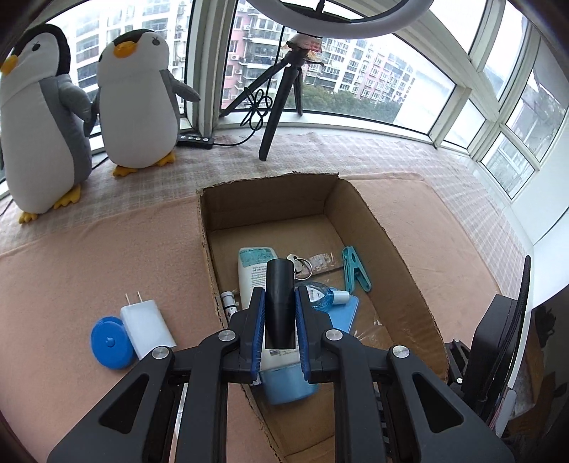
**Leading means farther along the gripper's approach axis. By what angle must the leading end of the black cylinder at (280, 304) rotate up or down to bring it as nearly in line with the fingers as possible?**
Turn it down by 49°

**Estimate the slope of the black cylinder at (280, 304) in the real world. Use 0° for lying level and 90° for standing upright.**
11°

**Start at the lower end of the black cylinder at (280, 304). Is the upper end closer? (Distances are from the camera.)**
Nope

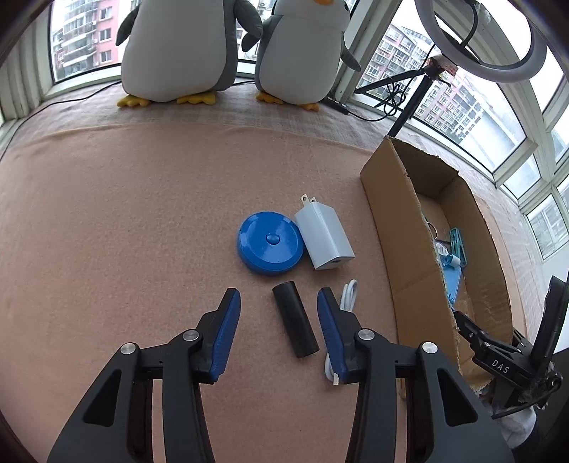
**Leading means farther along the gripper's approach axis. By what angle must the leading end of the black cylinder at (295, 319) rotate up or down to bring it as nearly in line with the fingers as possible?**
Turn it down by 48°

